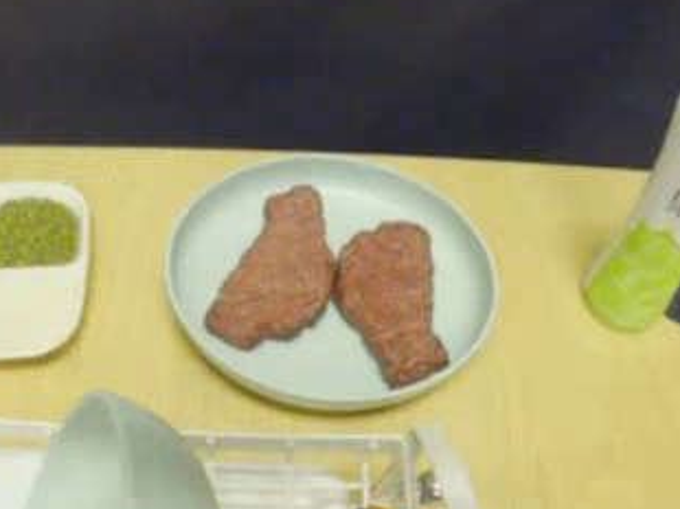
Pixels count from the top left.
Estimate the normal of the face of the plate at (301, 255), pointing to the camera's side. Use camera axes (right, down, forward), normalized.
x=0.11, y=-0.70, z=-0.70
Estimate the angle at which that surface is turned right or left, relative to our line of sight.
6 deg right
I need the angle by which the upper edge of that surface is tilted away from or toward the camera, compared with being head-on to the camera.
45 deg away
